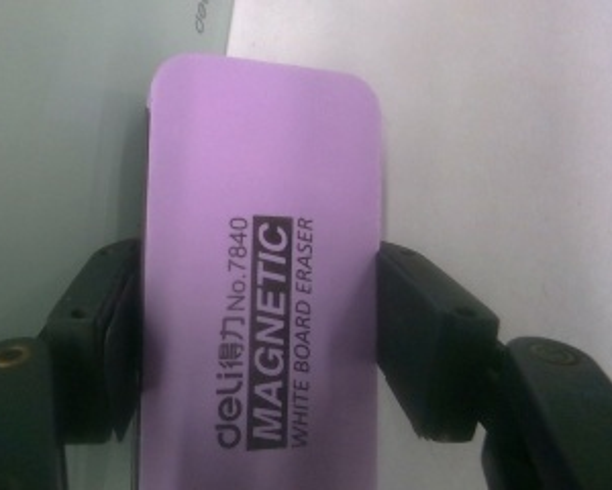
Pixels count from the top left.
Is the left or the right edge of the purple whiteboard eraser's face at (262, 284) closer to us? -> Left.
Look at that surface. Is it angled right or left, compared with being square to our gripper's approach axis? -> Right.
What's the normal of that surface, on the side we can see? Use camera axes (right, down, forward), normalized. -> (0.39, -0.06, -0.92)
